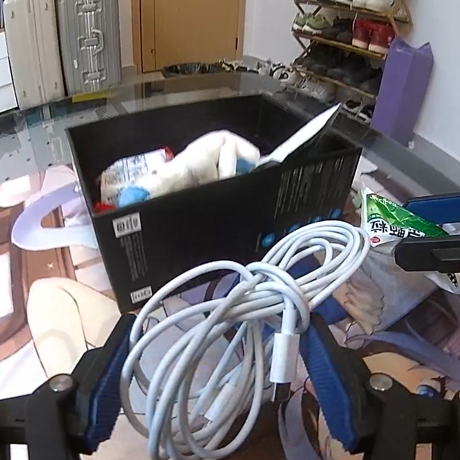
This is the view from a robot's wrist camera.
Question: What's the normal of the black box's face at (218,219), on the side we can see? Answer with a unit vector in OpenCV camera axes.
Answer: x=0.51, y=0.59, z=-0.63

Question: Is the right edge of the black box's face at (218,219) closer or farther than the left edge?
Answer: farther

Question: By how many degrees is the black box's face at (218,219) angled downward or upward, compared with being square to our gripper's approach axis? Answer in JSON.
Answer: {"direction": "down", "degrees": 28}

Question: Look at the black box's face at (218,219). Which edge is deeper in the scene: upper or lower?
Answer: the lower edge

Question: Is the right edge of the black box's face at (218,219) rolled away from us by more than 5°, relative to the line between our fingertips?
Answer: yep

